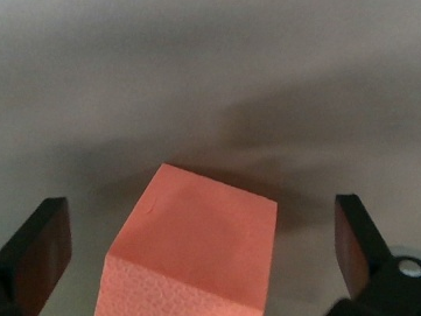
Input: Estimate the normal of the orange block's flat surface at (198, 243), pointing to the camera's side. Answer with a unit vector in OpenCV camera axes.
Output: x=0.20, y=-0.80, z=-0.56
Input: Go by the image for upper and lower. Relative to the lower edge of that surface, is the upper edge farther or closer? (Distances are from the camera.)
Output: farther
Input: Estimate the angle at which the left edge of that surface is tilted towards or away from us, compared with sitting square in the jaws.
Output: towards by 14 deg
